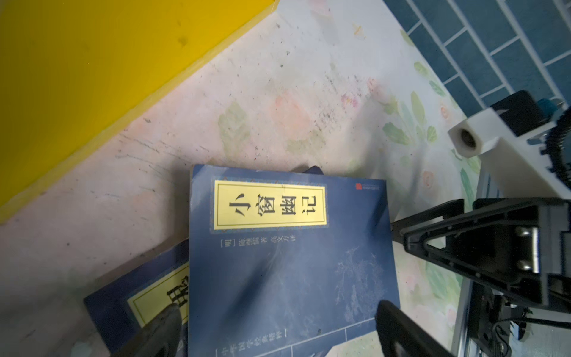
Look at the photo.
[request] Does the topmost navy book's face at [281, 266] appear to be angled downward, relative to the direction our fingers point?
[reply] Nope.
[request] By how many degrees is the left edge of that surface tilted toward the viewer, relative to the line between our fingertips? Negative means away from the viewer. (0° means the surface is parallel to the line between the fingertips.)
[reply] 26
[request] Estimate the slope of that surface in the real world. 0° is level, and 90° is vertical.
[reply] 7°.
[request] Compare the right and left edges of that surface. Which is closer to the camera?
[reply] Left.
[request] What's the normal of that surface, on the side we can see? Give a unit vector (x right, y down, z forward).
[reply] [0.48, -0.18, -0.86]
